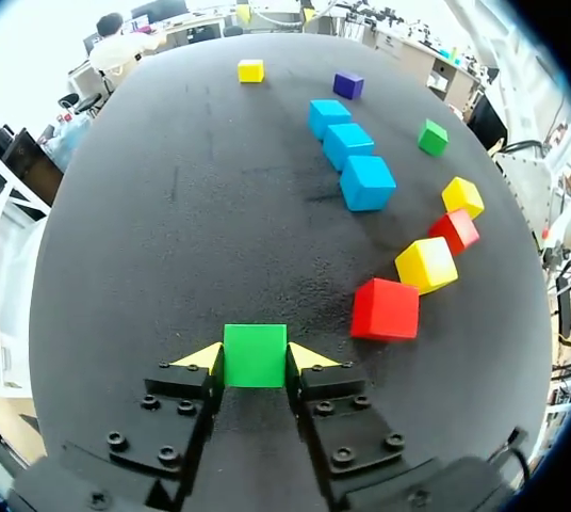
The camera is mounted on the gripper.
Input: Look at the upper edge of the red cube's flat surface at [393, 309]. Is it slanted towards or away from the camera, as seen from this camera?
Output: away from the camera
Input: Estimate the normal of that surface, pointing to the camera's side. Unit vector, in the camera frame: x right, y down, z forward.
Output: x=0.04, y=-0.40, z=-0.91
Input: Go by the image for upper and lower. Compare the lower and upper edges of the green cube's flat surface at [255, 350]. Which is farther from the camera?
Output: the upper edge
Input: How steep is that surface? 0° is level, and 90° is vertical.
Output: 10 degrees
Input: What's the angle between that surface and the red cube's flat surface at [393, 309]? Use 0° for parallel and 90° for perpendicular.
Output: 9 degrees
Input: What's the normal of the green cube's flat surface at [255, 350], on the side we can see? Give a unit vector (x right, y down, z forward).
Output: x=0.09, y=-0.53, z=-0.84
